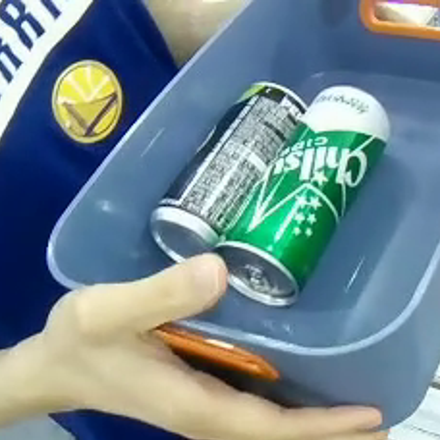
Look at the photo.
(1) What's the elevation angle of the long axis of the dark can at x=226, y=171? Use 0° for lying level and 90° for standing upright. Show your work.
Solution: Ends: upper x=285, y=87; lower x=169, y=256
Axis, lower to upper (right, down, forward): [0.48, -0.77, 0.43]
Up: [-0.32, -0.61, -0.72]
Result: 1°
